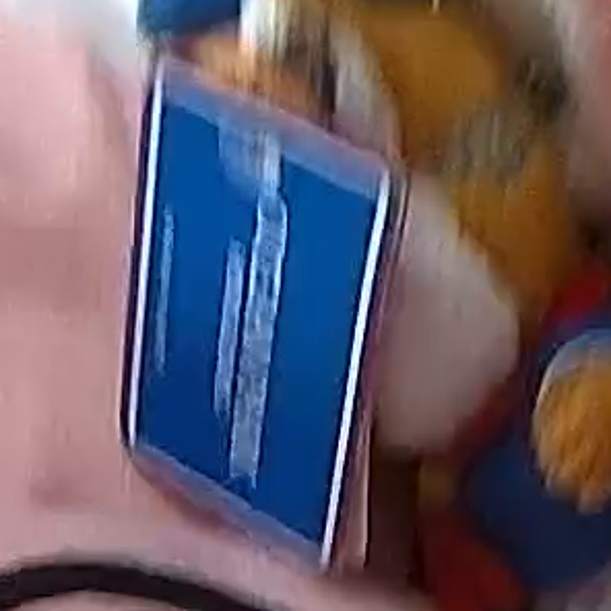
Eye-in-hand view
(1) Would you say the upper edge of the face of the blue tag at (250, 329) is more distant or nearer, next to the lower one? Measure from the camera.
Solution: Nearer
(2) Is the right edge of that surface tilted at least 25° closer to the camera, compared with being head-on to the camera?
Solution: Yes
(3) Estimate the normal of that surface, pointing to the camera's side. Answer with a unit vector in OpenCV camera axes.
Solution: x=-0.54, y=0.12, z=-0.83
